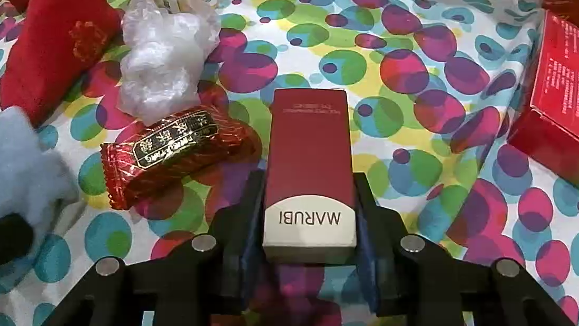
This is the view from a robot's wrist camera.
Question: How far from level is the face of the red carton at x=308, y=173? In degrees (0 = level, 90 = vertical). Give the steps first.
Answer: Normal (right, down, forward): (-0.03, -0.45, -0.89)
Up: (-0.02, -0.46, -0.89)
Result: 1 degree.

